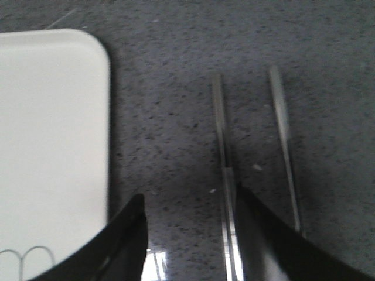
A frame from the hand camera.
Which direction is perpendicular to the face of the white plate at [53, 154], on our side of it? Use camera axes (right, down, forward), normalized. (0.01, -0.15, -0.99)
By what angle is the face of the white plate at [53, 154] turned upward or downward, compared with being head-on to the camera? 7° upward.
